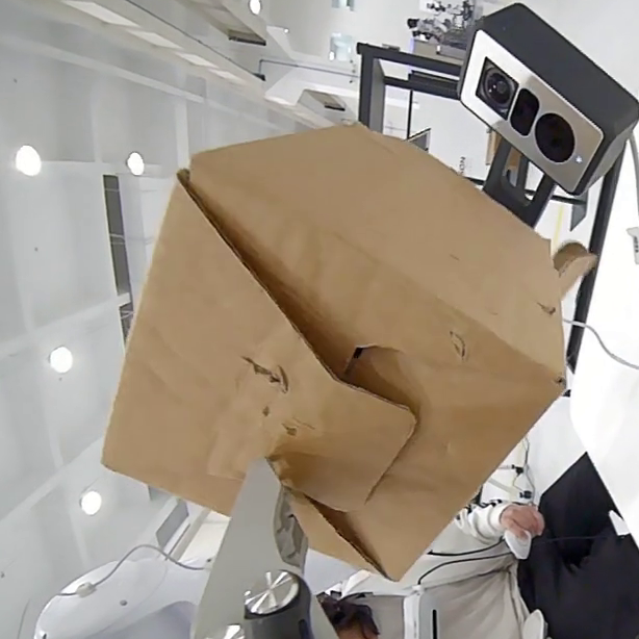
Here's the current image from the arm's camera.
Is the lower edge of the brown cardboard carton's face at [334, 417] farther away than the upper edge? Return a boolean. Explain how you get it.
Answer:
Normal (right, down, forward): x=-0.37, y=0.44, z=-0.82
Result: true
